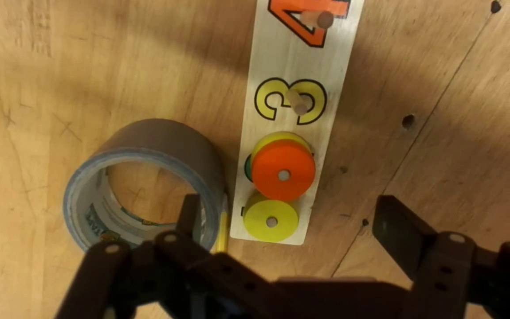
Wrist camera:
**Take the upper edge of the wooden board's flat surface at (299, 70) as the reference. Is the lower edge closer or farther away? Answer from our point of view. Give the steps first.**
Normal (right, down, forward): (0.02, 0.40, -0.91)
Result: Farther away

